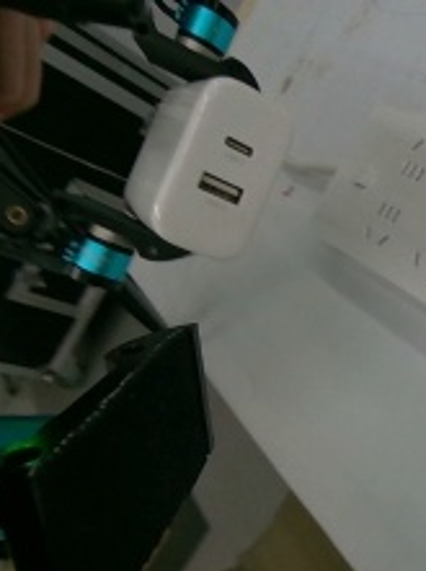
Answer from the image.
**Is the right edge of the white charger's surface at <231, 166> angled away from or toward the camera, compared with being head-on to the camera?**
Away

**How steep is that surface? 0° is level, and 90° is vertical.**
76°

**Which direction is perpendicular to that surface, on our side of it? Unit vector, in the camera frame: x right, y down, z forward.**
[0.18, 0.22, -0.96]

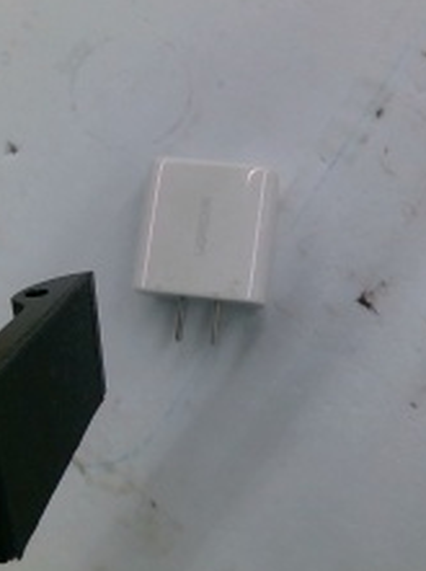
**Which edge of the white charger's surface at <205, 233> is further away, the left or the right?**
The left edge

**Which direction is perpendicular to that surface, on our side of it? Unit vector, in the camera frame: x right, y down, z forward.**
[-0.13, -0.16, -0.98]

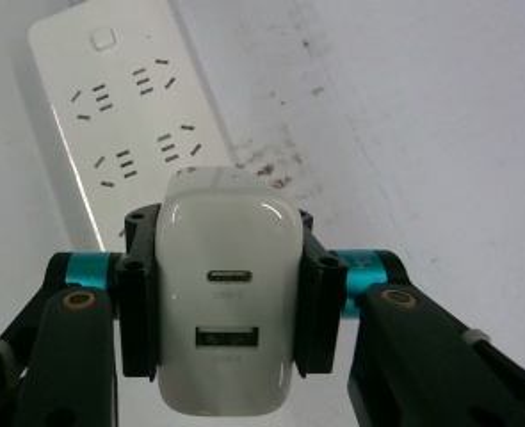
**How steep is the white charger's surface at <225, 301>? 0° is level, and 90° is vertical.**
17°

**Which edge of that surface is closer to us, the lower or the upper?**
The upper edge

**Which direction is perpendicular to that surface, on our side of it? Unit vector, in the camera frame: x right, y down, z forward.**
[0.19, 0.21, -0.96]

